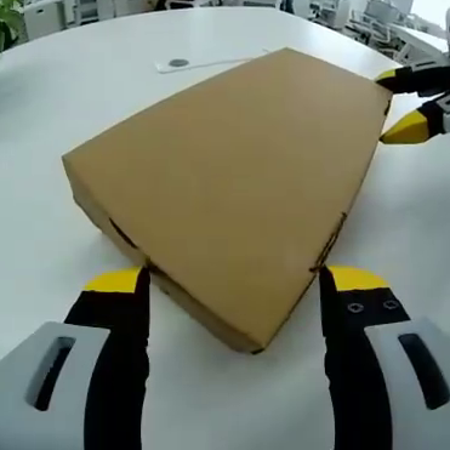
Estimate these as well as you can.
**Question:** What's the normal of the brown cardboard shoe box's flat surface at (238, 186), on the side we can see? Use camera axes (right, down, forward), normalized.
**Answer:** x=0.07, y=-0.50, z=-0.86

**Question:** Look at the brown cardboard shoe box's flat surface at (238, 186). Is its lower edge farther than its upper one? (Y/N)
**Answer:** N

